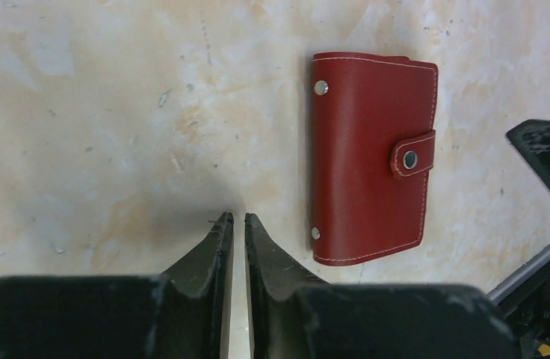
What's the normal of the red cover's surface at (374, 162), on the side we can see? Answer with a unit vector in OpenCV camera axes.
(0.51, 0.16, -0.84)
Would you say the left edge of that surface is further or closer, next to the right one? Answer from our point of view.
Closer.
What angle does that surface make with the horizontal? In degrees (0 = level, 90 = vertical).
1 degree.
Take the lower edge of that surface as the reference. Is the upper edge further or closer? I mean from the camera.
Closer.
